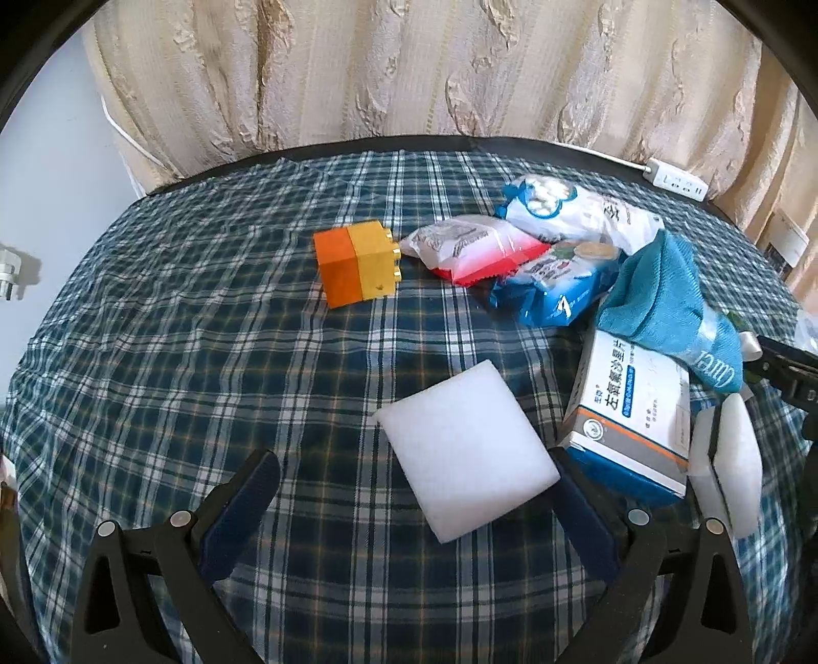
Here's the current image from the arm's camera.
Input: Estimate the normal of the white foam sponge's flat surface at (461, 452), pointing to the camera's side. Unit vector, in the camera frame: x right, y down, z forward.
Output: x=-0.07, y=-0.61, z=-0.79
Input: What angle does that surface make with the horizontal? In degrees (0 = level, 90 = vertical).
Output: 4°
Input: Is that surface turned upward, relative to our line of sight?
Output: yes
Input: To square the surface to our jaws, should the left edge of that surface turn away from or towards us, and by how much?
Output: turn it 4° towards us
